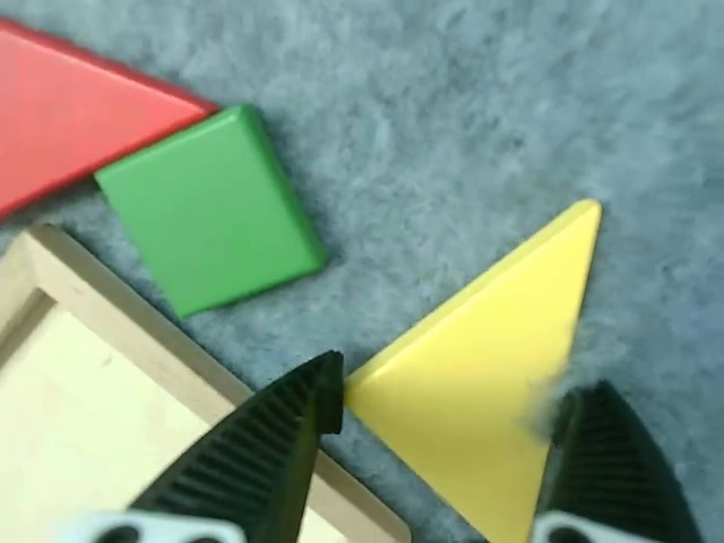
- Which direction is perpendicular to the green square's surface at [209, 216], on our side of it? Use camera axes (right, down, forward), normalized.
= [-0.12, 0.36, -0.93]
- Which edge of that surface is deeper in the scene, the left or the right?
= Left
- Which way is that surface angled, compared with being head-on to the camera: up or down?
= Down
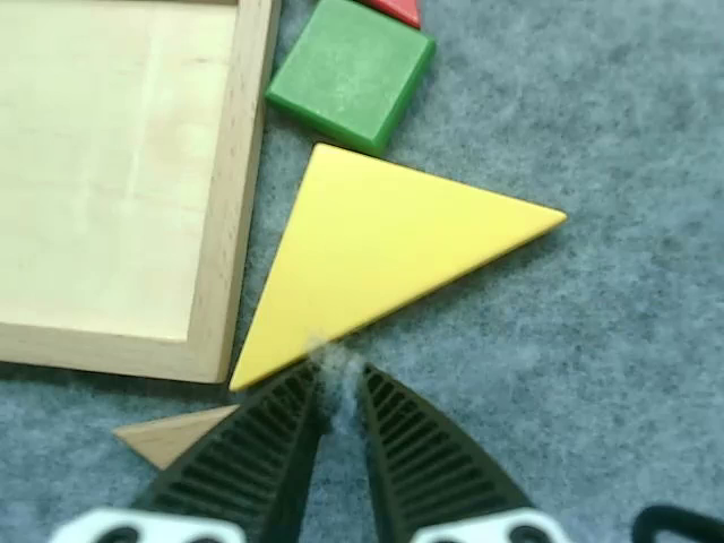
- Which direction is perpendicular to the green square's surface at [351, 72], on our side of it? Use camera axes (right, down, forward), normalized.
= [-0.11, -0.16, -0.98]
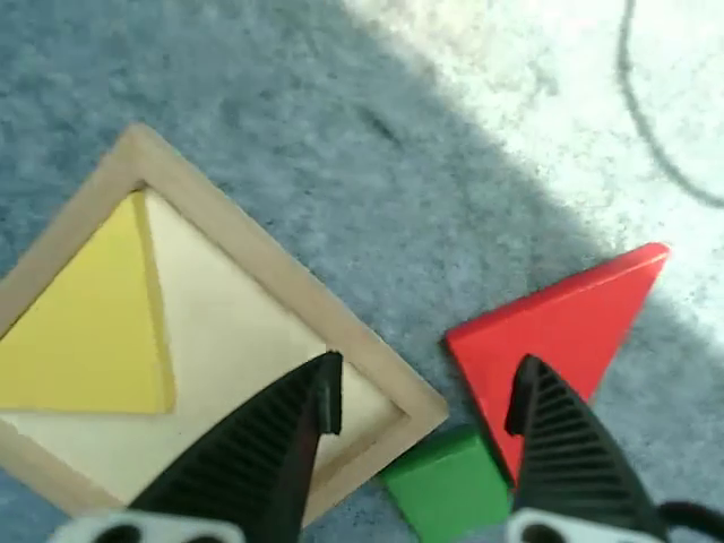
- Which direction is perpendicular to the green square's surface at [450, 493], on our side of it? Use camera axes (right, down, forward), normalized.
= [0.00, 0.35, -0.94]
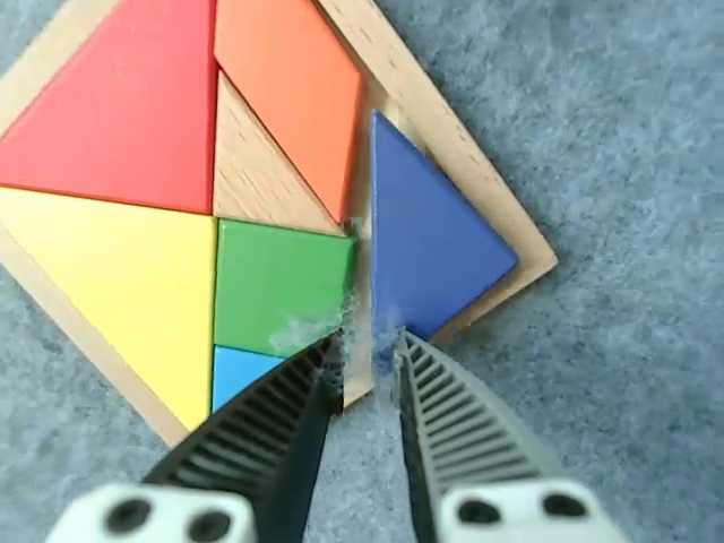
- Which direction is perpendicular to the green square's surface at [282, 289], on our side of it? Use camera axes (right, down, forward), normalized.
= [-0.11, 0.23, -0.97]
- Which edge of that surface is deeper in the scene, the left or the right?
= Left
